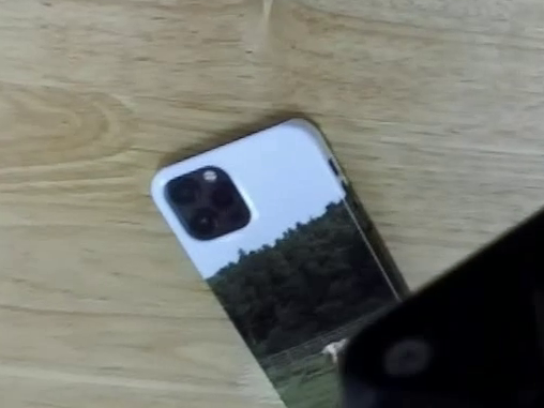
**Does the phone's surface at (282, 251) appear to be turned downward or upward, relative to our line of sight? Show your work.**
Normal (right, down, forward): x=-0.32, y=0.47, z=-0.82
Result: down

